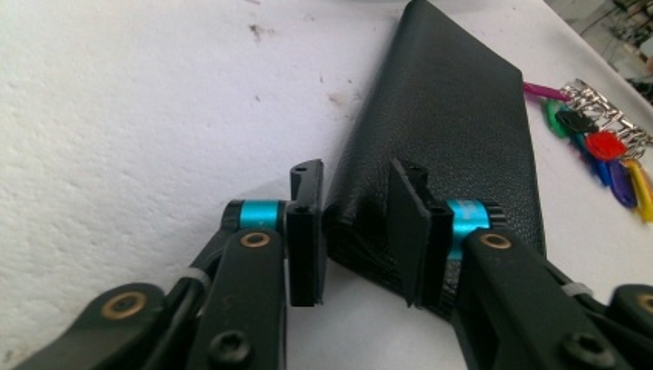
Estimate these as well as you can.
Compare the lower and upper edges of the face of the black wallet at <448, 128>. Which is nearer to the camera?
lower
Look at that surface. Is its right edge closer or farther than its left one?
farther
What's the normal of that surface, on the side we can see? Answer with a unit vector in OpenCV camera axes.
[0.41, -0.46, -0.79]
